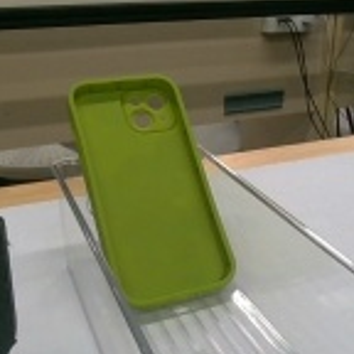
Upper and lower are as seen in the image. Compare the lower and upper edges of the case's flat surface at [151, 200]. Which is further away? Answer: the upper edge
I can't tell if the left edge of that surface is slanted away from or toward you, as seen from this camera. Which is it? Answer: toward me
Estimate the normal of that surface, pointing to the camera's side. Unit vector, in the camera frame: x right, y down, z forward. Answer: [0.21, -0.41, -0.89]
